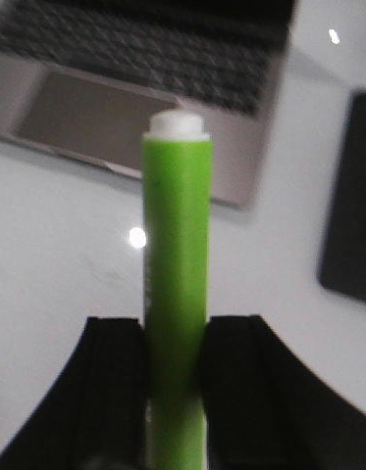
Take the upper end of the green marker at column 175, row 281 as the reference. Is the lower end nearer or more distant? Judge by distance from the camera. more distant
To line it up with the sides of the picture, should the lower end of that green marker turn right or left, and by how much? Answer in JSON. {"turn": "right", "degrees": 1}
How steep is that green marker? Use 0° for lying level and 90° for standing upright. 44 degrees
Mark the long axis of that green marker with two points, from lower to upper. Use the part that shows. column 171, row 469 and column 178, row 110
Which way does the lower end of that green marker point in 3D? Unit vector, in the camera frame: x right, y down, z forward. [-0.02, 0.95, 0.31]
